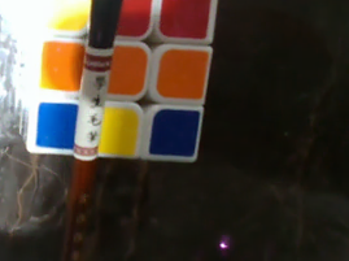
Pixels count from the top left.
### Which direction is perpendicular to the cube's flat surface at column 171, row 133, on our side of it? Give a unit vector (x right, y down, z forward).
[0.26, 0.14, -0.95]

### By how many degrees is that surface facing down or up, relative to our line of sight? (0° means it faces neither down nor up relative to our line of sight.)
down by 9°

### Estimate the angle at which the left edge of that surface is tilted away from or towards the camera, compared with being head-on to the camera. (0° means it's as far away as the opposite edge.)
towards the camera by 15°

